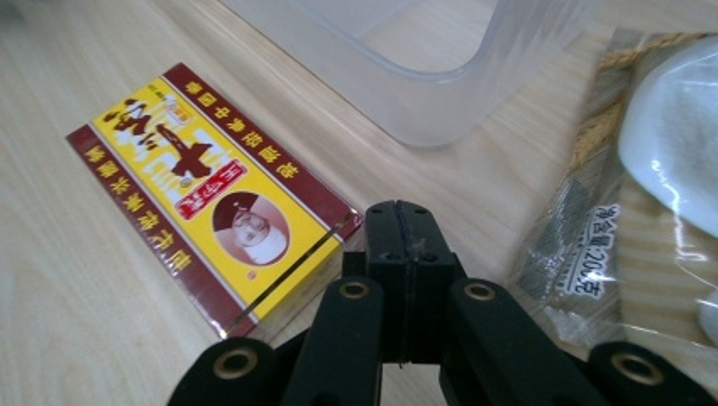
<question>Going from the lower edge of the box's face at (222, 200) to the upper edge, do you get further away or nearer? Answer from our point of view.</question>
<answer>Further away.</answer>
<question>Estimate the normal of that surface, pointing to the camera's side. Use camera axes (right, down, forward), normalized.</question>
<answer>(-0.09, -0.46, -0.88)</answer>
